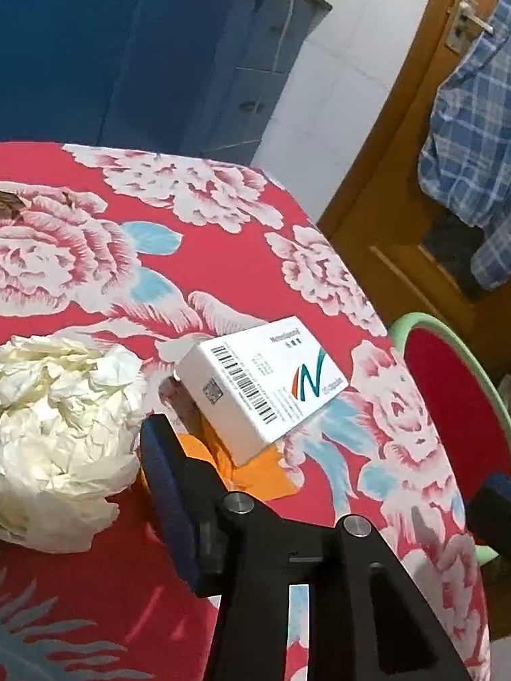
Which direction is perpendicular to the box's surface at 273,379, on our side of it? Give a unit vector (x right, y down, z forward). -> [0.58, -0.64, -0.50]
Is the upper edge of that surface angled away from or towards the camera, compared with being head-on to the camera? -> Away from the camera
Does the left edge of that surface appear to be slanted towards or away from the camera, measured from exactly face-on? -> Towards the camera
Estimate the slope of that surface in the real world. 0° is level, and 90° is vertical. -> 11°
